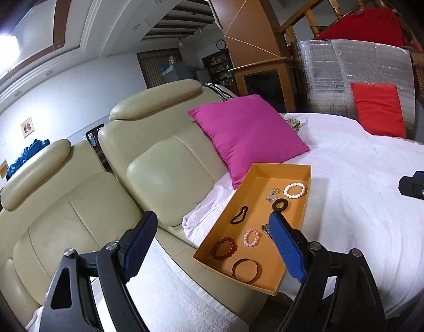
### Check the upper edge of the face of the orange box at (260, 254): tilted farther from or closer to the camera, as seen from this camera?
Farther

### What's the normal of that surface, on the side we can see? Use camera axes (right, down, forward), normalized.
[-0.32, -0.80, -0.50]

